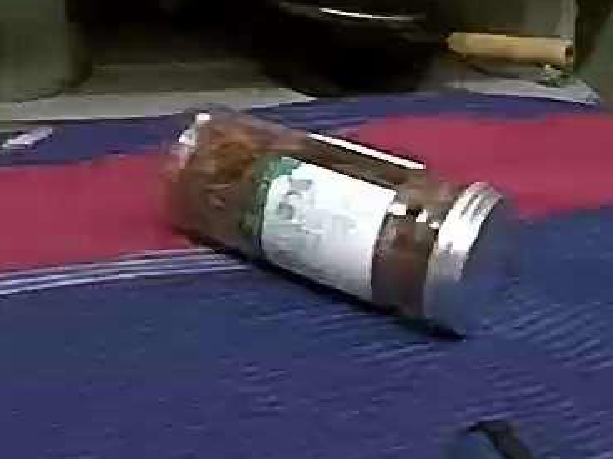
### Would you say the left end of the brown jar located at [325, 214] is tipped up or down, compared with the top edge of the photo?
up

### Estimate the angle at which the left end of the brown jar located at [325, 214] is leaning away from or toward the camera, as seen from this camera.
away from the camera by 29°

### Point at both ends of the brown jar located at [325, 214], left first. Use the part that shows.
[167, 155] and [482, 274]

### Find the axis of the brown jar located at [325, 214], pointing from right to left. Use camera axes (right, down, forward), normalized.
[-0.81, -0.32, 0.49]

